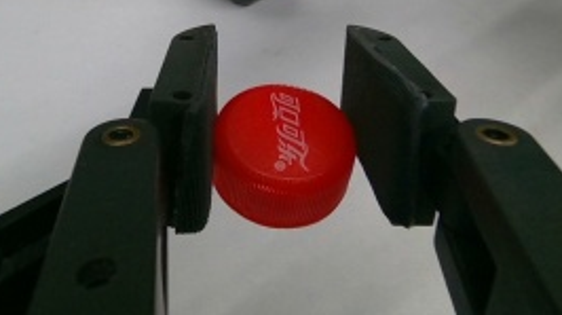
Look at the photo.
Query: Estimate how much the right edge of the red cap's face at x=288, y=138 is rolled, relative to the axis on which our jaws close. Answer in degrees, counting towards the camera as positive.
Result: -6
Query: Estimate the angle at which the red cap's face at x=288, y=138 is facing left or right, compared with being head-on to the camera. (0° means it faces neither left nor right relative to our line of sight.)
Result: right by 12°
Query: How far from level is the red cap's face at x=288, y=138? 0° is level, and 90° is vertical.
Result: 12°
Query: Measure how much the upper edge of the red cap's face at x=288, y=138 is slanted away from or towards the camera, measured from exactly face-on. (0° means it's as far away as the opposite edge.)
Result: away from the camera by 37°
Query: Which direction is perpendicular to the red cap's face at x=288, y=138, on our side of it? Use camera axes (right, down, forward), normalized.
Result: (0.16, -0.55, -0.82)
